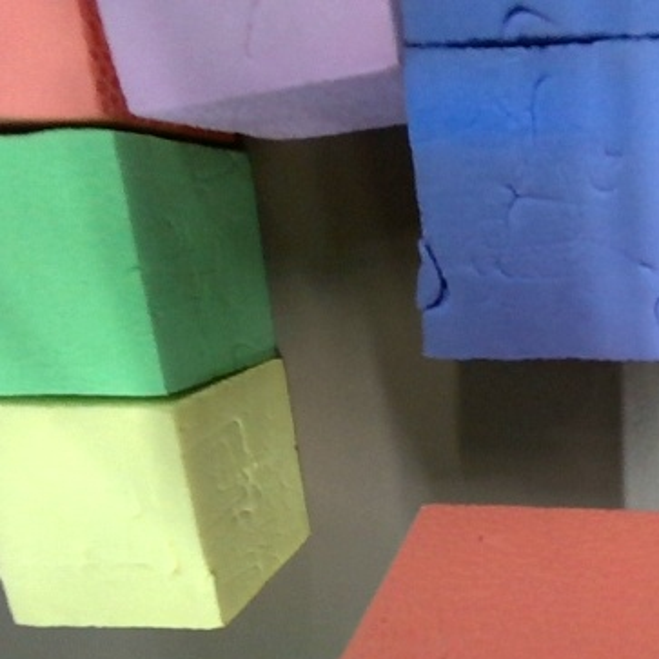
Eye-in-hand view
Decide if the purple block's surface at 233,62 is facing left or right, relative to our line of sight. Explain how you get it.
Normal (right, down, forward): (-0.43, 0.22, -0.87)
Result: left
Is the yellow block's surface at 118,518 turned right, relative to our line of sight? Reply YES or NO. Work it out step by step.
Normal (right, down, forward): (-0.38, 0.19, -0.91)
Result: NO
